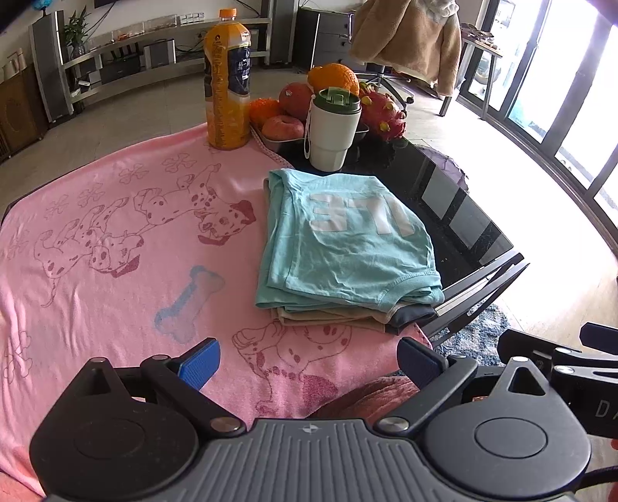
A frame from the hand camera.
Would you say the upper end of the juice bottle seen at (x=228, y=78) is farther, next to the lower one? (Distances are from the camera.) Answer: No.
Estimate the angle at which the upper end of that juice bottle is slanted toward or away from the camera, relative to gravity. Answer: 1 deg away.
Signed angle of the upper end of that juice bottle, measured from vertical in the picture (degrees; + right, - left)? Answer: 0
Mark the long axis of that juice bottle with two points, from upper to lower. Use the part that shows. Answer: (x=230, y=8) and (x=229, y=150)
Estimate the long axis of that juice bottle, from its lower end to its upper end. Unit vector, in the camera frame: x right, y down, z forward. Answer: x=0.12, y=-0.65, z=-0.75
